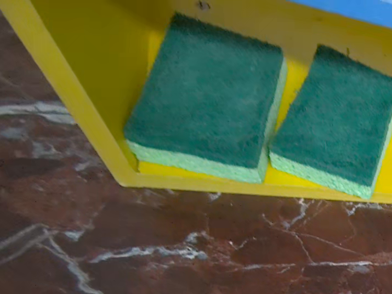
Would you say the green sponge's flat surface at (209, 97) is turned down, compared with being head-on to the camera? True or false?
False
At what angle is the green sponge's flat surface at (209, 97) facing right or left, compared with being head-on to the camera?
Left by 10 degrees
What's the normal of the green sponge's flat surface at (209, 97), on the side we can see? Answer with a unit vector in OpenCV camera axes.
[-0.17, -0.67, -0.72]
